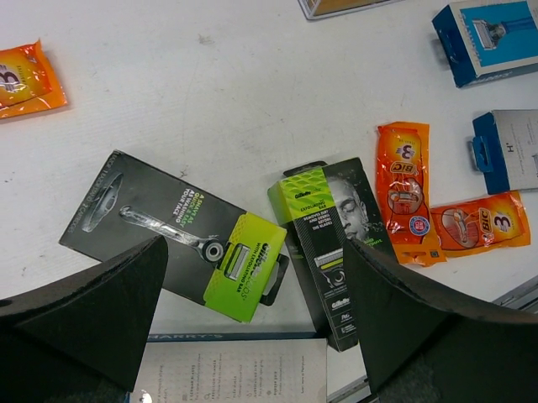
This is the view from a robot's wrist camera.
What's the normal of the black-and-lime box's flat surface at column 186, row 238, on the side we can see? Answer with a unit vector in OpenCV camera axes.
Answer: [0.25, -0.17, -0.95]
